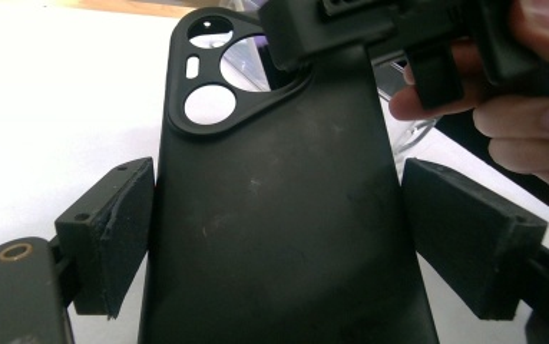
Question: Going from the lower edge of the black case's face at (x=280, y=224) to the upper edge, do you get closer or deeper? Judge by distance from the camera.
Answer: deeper

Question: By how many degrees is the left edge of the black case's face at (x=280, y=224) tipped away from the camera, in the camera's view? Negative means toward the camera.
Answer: -3

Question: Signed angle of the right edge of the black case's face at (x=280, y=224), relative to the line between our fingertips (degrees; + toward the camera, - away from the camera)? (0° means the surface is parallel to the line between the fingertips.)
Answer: 4

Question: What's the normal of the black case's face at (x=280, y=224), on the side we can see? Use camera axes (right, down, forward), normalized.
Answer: [0.03, -0.31, -0.95]

